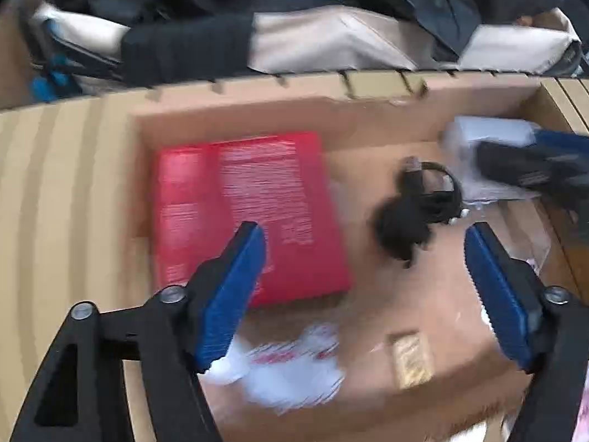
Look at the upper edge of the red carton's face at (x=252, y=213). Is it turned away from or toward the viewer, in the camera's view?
away from the viewer
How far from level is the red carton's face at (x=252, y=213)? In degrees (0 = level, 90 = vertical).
2 degrees
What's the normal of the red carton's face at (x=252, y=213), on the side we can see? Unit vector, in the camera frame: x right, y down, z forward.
[0.04, -0.32, -0.95]
